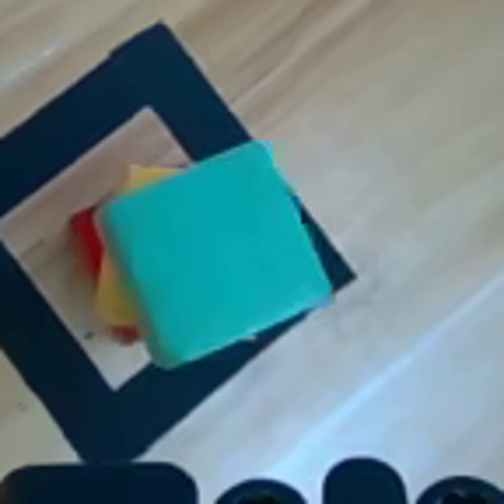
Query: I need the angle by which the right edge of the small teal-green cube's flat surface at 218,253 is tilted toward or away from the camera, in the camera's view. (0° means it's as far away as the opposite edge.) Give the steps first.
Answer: Normal (right, down, forward): [0.16, -0.04, -0.99]
Result: Away from the camera by 8 degrees.
